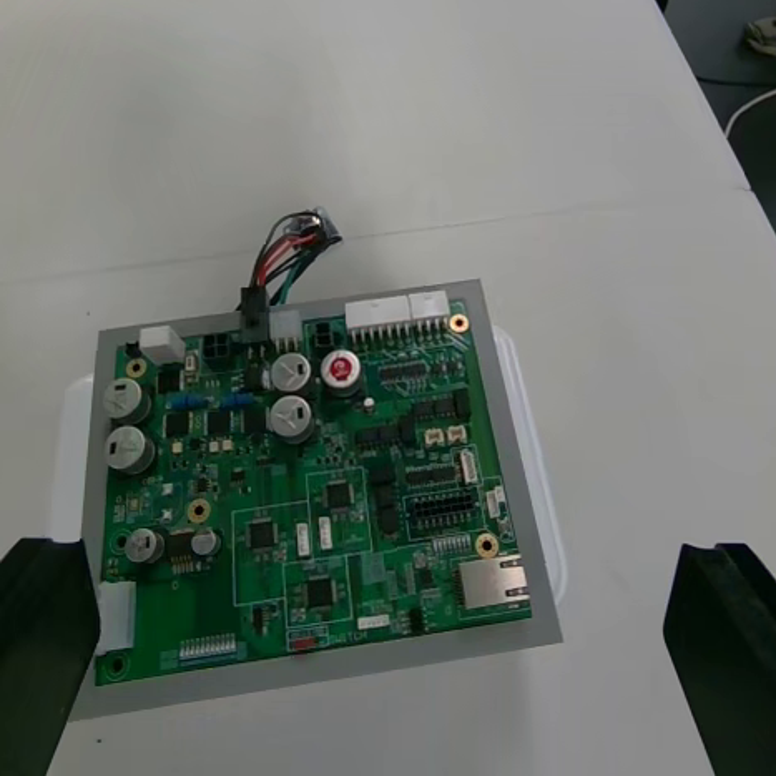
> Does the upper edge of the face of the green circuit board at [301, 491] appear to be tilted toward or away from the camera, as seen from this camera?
Away
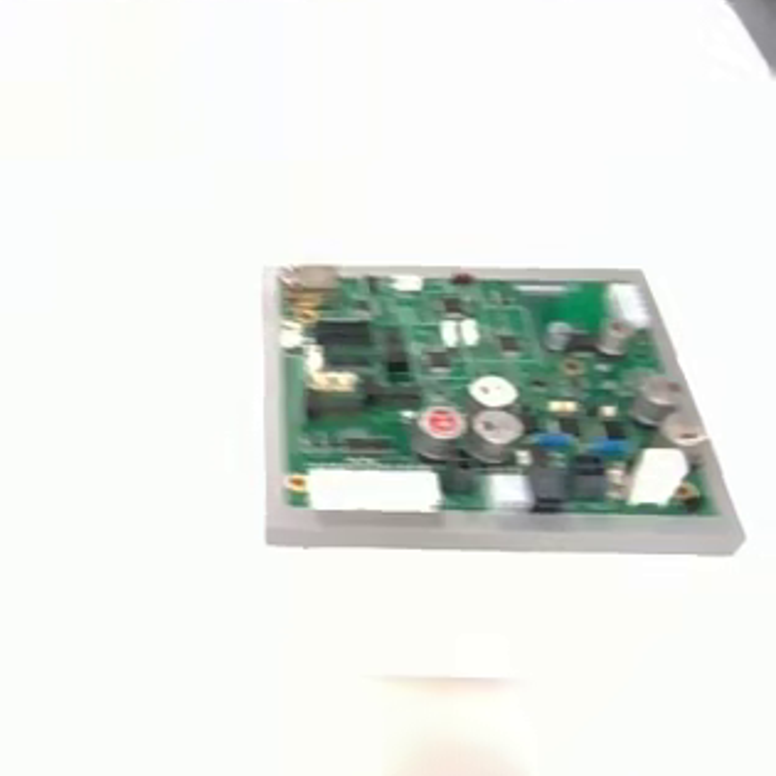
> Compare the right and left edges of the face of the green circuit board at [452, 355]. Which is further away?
Right
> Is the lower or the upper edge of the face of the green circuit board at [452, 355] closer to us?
Lower
